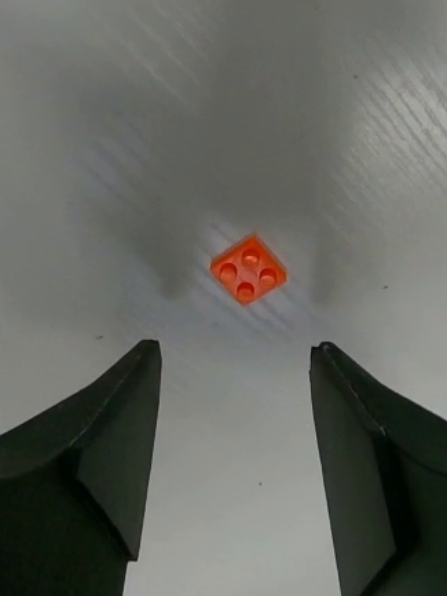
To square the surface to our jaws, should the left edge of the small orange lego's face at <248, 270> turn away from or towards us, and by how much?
turn it towards us by 4°
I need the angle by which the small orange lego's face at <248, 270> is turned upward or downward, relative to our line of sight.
downward by 26°
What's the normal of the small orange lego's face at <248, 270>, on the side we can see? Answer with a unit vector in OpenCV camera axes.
x=-0.08, y=0.49, z=-0.87
